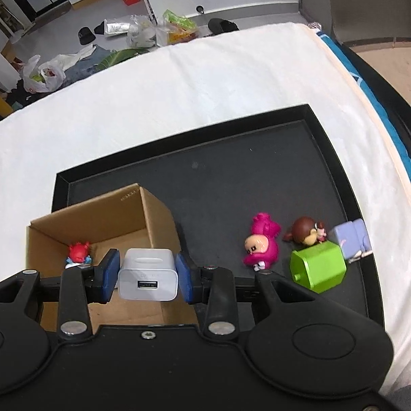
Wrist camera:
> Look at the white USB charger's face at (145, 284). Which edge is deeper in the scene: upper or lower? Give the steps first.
Normal (right, down, forward): x=0.14, y=0.26, z=-0.95
Result: the lower edge
